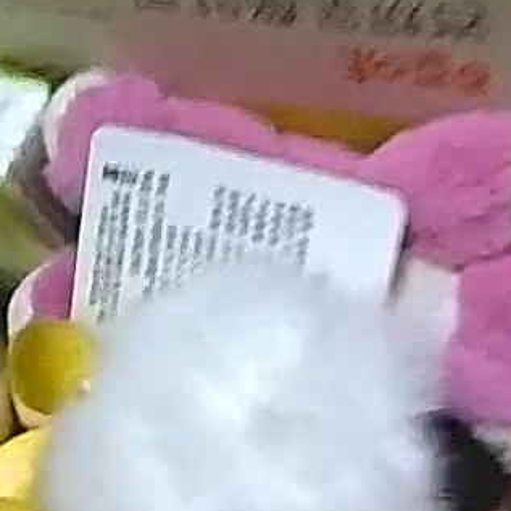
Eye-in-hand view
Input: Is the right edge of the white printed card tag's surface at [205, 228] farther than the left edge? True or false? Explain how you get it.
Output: Normal (right, down, forward): [-0.23, 0.13, -0.96]
Result: False
